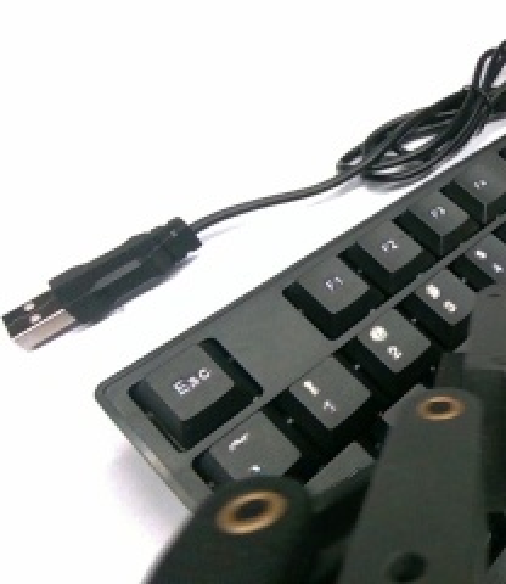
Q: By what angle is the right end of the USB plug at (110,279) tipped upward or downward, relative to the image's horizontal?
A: 31 degrees upward
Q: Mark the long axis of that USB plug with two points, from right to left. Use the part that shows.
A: (193,229) and (11,337)
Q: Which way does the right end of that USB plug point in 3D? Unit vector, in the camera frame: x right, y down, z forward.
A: x=0.78, y=-0.61, z=0.13
